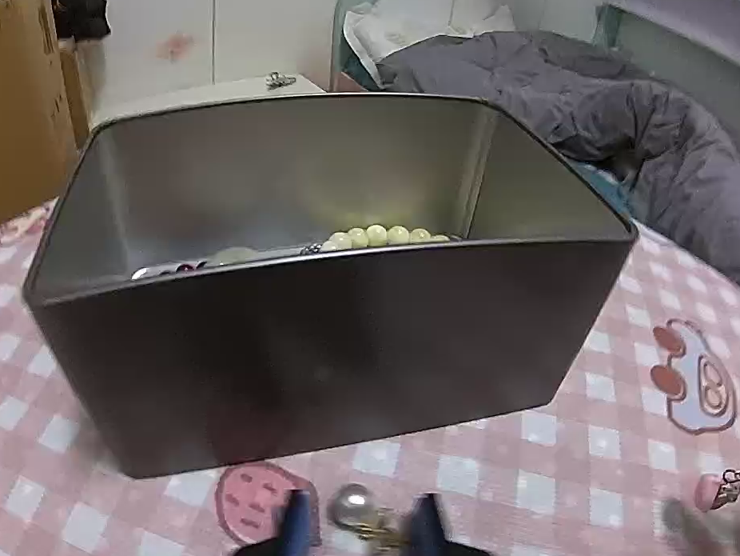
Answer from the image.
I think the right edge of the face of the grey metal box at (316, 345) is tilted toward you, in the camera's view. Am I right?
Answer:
nope
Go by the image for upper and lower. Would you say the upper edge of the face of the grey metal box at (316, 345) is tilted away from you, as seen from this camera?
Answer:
nope
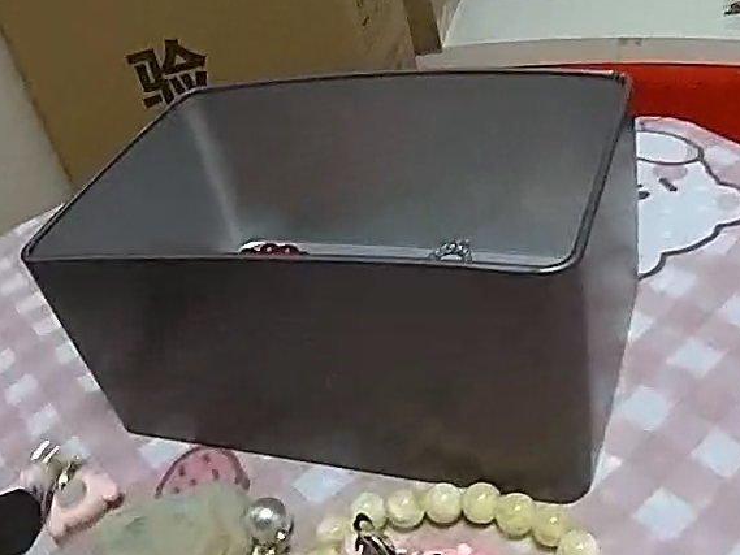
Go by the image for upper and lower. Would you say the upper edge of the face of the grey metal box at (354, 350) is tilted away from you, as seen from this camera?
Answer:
nope
